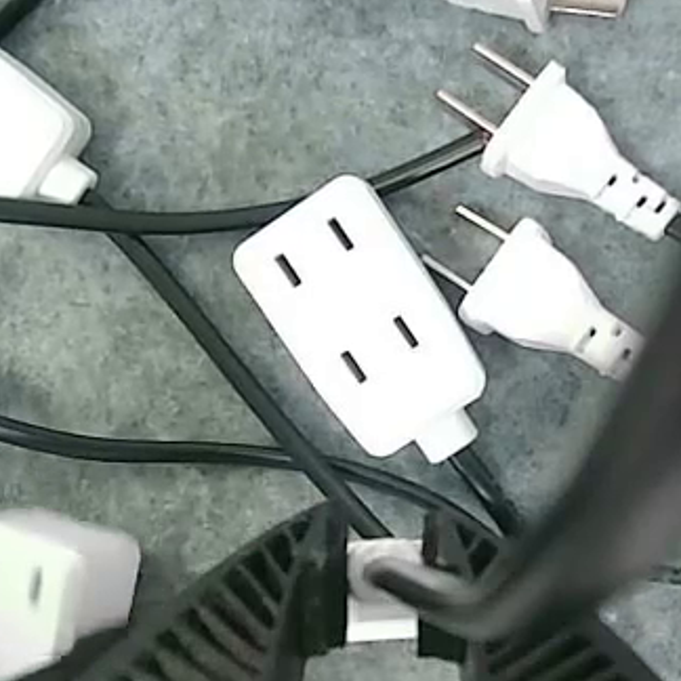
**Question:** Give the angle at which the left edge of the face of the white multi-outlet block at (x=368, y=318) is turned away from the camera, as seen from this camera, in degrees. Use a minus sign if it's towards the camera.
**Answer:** 7

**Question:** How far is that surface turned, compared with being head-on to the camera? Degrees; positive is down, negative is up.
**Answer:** 5

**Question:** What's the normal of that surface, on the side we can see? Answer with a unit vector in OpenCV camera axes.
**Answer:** x=-0.16, y=0.10, z=-0.98

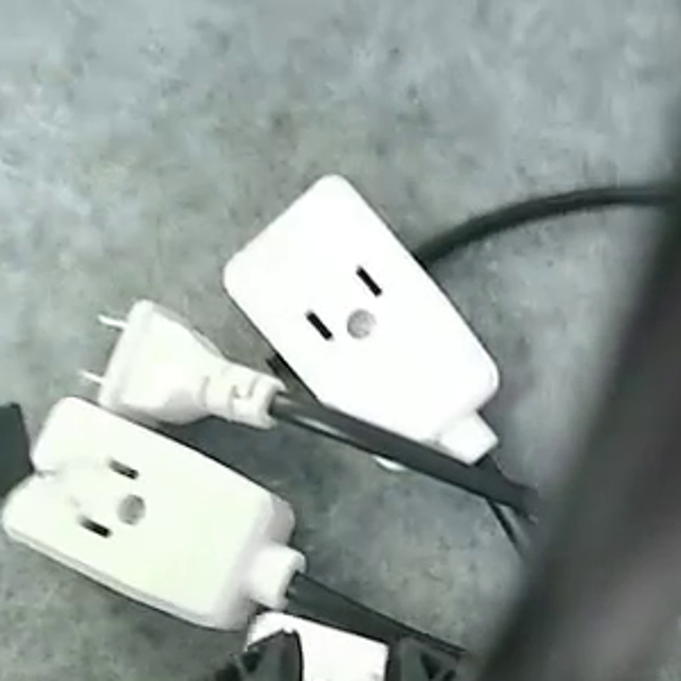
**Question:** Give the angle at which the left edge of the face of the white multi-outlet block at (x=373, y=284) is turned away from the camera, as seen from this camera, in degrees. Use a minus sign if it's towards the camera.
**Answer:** 6

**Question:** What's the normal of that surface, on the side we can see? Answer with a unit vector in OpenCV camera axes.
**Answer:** x=-0.13, y=-0.12, z=-0.98

